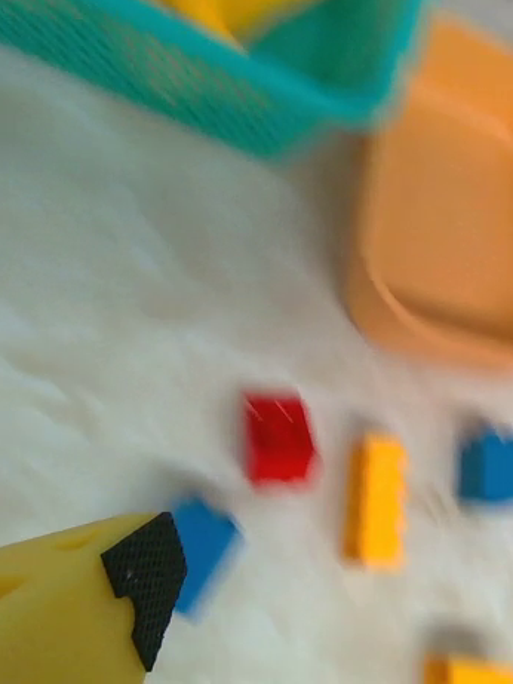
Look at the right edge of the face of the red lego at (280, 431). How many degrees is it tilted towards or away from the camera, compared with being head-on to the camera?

12° away from the camera

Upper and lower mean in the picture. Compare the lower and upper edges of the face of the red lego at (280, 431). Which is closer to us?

The lower edge

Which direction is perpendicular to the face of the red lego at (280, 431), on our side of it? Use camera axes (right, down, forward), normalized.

[0.14, -0.77, -0.62]

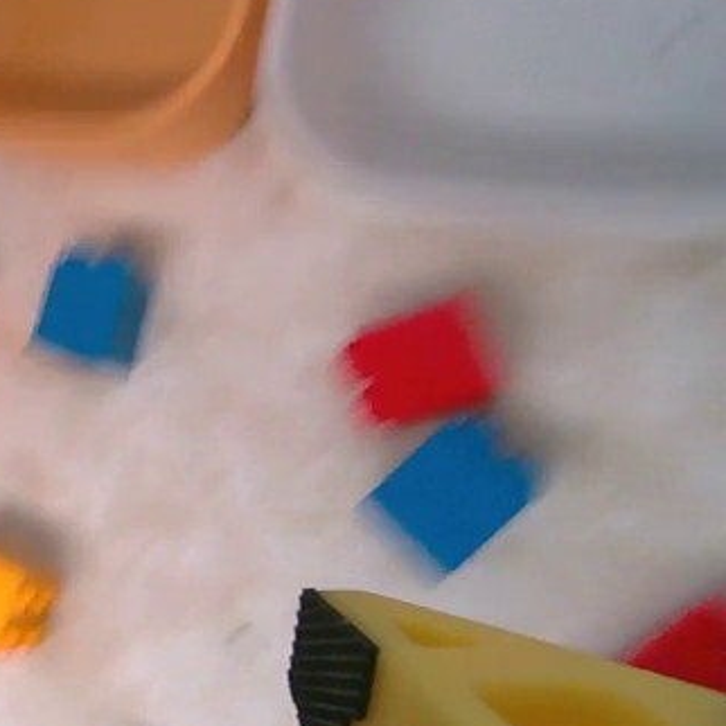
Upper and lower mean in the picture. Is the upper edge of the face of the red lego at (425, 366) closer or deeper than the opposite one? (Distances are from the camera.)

Deeper

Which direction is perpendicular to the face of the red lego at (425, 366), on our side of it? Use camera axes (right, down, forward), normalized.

[-0.15, -0.20, -0.97]

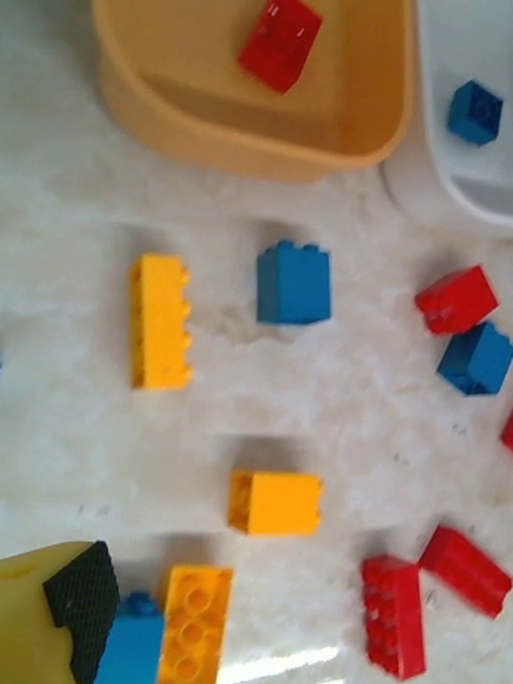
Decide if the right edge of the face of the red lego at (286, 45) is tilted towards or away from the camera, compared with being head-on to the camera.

Away from the camera

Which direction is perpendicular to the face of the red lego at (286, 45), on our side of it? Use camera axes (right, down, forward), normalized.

[0.32, 0.00, -0.95]

